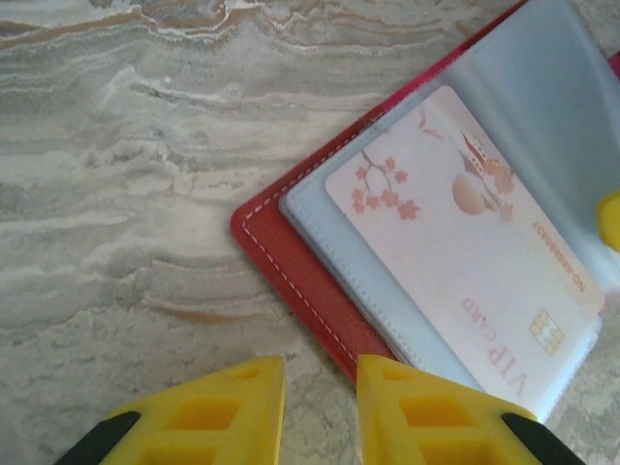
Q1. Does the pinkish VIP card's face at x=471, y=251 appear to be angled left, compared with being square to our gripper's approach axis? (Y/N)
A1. N

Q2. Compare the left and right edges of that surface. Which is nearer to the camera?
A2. Left.

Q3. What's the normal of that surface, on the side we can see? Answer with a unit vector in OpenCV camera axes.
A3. x=0.32, y=-0.20, z=-0.93

